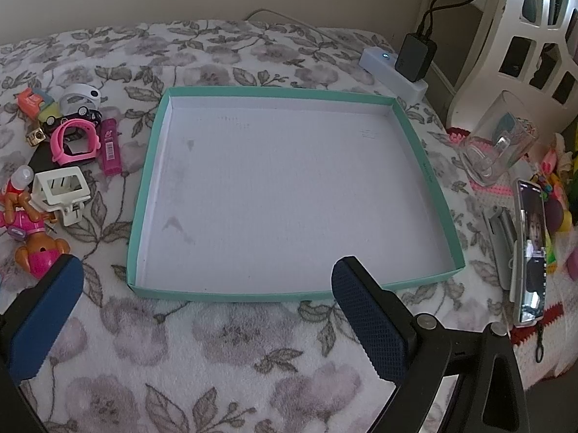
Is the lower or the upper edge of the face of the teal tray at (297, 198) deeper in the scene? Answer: Upper
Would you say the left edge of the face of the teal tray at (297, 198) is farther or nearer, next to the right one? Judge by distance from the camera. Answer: Nearer
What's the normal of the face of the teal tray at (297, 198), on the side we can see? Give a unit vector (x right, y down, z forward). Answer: x=0.18, y=-0.49, z=-0.85
